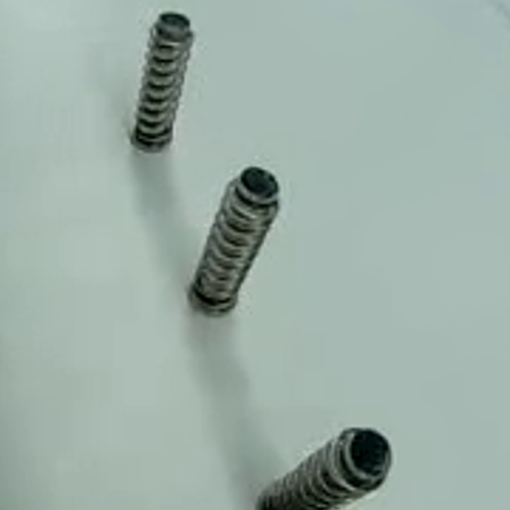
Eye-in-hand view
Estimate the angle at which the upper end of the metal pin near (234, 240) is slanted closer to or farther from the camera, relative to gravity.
1° farther.
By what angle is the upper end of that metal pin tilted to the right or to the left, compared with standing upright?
0°.
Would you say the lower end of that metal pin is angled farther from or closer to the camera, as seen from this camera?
Farther.
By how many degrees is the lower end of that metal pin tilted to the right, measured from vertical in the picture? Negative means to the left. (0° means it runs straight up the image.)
-22
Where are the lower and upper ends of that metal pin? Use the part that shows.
(205, 311) and (263, 169)
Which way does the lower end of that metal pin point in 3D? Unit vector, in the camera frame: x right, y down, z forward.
x=-0.27, y=0.58, z=0.77
